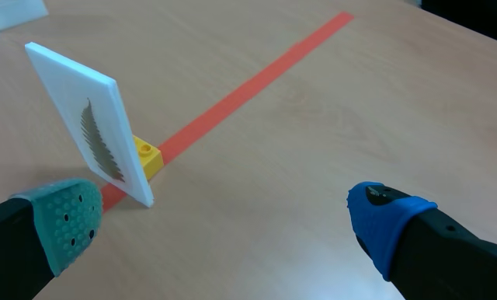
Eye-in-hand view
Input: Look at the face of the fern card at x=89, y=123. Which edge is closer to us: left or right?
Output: Right
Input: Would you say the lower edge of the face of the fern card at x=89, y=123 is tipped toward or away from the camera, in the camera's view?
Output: Away
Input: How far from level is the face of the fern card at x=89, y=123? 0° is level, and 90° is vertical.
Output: 85 deg
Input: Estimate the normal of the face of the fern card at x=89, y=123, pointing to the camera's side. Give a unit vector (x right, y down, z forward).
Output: x=-0.50, y=0.59, z=-0.64
